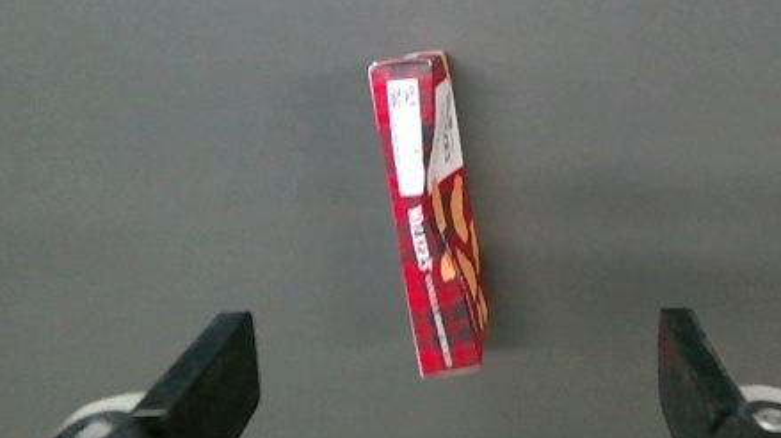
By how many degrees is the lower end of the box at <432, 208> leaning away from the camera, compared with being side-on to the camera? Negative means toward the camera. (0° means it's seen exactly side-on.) 18
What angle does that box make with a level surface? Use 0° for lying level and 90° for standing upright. 2°
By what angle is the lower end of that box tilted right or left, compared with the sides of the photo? Right by 8°
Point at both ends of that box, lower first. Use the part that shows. <454, 371> and <411, 54>
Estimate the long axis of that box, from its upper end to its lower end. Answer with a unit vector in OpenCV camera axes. (0.15, 0.94, 0.30)
